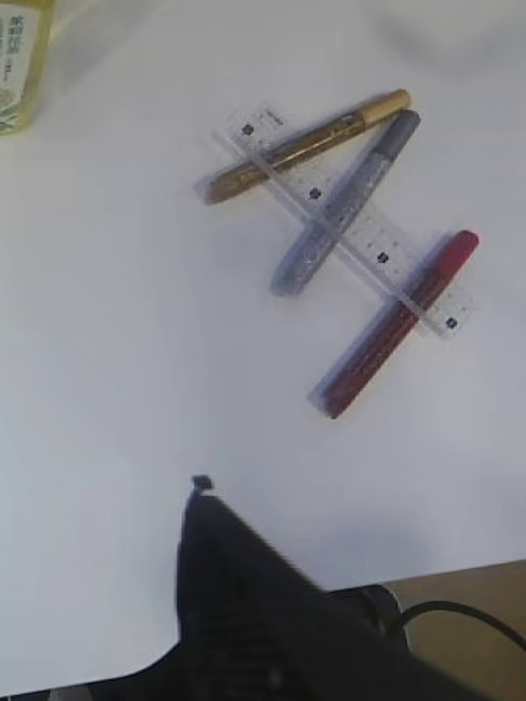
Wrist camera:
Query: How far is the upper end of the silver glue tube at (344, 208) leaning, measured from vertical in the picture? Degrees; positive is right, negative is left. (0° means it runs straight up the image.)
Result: 36
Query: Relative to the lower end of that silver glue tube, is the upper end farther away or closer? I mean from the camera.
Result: Farther away
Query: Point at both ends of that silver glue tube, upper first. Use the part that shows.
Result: (414, 112) and (280, 295)
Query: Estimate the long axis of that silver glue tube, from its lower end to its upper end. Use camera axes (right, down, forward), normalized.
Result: (0.54, -0.79, 0.28)
